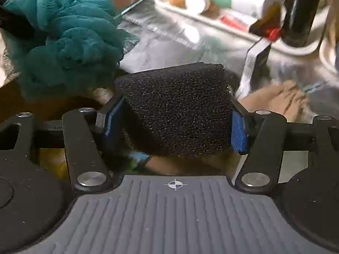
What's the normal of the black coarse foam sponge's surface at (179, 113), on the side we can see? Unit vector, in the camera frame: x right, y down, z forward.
(-0.18, 0.08, -0.98)
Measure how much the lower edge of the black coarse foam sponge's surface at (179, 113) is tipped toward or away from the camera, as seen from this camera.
2° away
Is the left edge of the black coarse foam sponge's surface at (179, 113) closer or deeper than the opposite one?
Deeper
